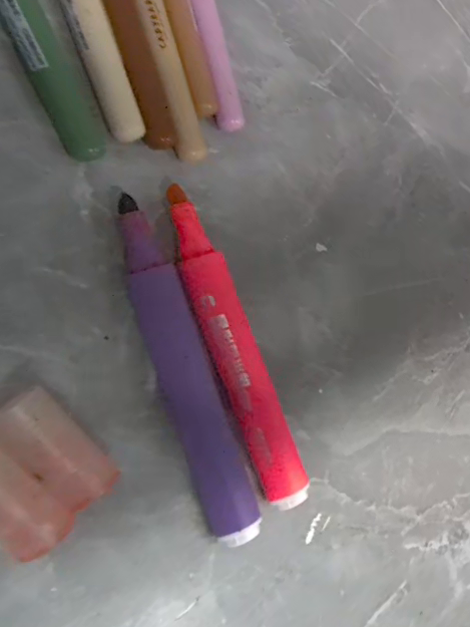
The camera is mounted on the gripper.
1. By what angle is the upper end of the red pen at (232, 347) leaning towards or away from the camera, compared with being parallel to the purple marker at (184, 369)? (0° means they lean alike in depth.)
Towards the camera by 1 deg.
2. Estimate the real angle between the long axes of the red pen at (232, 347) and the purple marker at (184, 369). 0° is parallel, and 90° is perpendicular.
3 deg.
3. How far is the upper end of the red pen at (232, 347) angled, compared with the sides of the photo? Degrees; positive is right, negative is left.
-21
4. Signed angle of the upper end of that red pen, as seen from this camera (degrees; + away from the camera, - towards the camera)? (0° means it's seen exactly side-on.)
-6
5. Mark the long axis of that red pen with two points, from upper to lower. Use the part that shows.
(169, 185) and (294, 506)
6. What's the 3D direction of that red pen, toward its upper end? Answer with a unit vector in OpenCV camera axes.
x=-0.36, y=-0.93, z=-0.06
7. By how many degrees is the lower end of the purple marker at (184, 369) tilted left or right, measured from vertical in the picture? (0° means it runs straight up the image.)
Right by 19 deg.
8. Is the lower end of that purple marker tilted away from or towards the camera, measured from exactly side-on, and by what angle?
Away from the camera by 5 deg.
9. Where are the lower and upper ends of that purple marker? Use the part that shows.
(243, 543) and (123, 193)
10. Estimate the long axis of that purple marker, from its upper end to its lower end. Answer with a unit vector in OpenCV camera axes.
x=0.32, y=0.95, z=0.04
